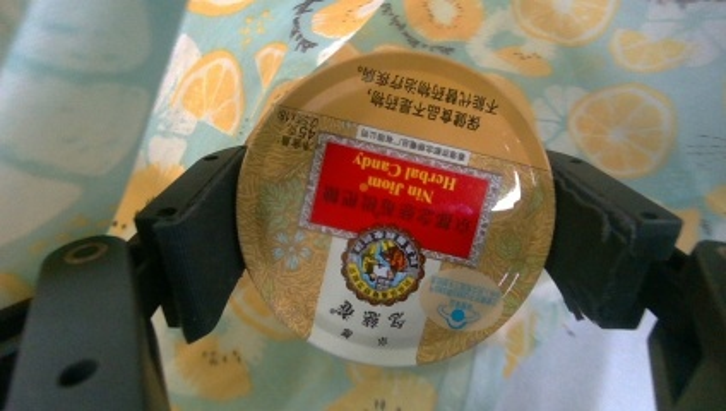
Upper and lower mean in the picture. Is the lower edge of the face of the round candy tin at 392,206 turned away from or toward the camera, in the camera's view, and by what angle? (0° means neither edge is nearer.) away by 3 deg
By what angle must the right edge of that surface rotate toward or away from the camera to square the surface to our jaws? turn it away from the camera by 2 deg
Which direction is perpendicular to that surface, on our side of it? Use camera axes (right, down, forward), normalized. (-0.03, 0.06, -1.00)
